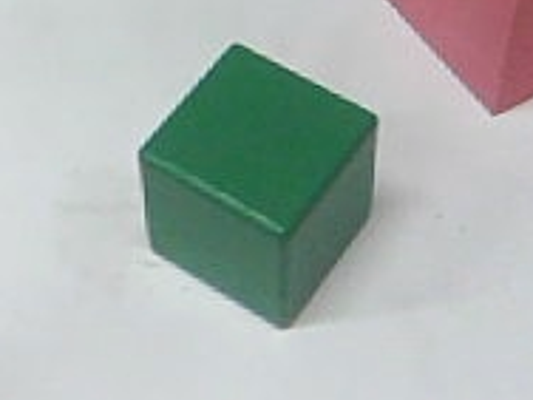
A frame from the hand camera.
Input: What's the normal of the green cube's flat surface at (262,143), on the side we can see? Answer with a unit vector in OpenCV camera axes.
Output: x=-0.02, y=-0.53, z=-0.85
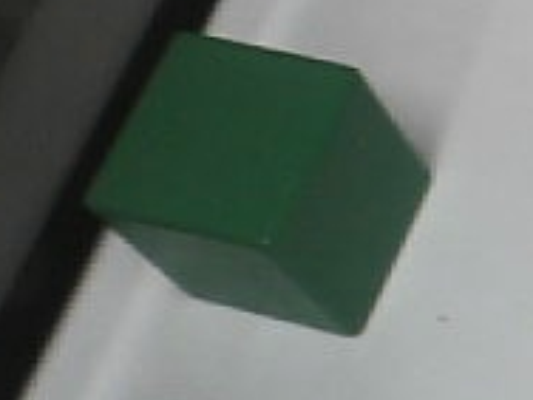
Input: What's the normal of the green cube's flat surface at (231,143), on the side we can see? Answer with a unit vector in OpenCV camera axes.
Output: x=-0.41, y=-0.44, z=-0.80
